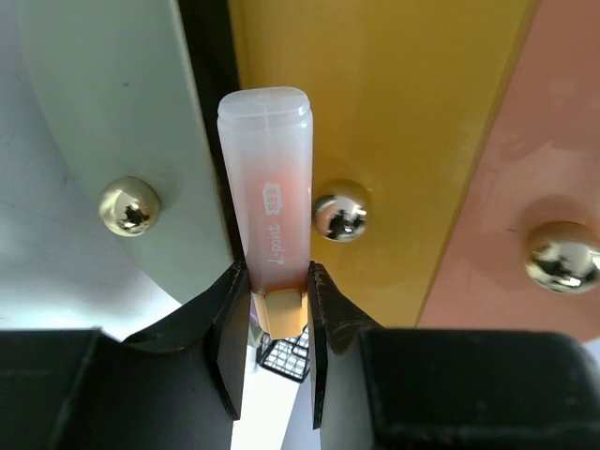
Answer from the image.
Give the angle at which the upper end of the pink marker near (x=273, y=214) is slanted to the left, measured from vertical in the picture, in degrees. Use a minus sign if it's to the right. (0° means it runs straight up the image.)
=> 6
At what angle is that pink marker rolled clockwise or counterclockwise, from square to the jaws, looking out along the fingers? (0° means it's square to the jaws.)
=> CCW by 2 deg
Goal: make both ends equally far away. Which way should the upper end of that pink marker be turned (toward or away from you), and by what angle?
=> Turn it away from me by 47 deg
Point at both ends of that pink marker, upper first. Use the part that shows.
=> (x=260, y=88) and (x=286, y=337)
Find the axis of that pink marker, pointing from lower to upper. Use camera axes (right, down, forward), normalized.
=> (-0.03, -0.73, -0.69)
